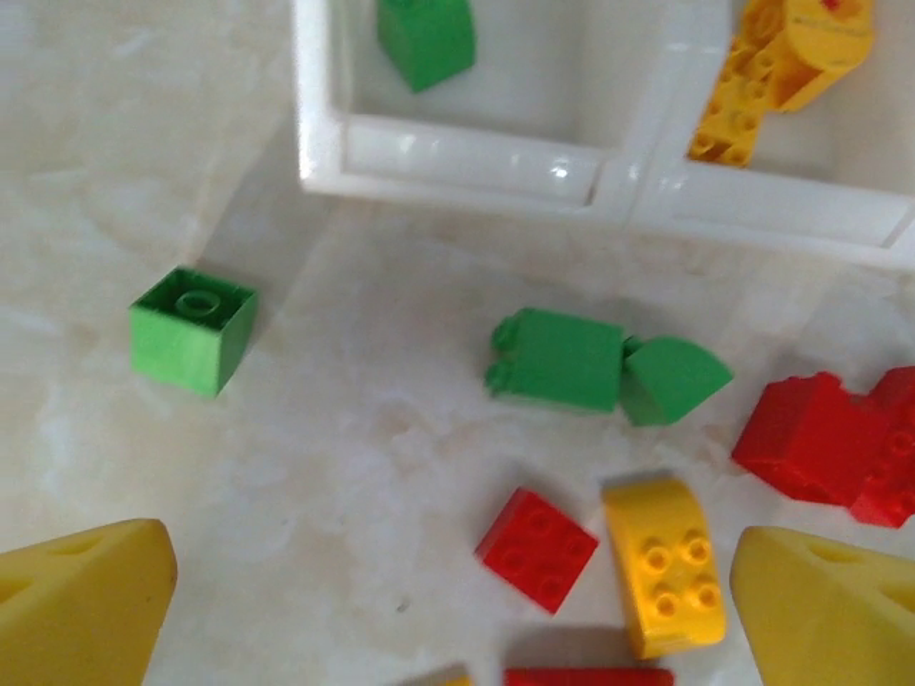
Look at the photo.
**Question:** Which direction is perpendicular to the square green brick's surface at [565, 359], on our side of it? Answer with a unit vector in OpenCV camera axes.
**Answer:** x=0.11, y=-0.18, z=-0.98

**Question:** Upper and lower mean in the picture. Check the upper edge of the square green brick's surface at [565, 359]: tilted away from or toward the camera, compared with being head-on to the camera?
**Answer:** Away.

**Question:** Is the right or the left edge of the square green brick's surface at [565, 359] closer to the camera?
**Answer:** Left.

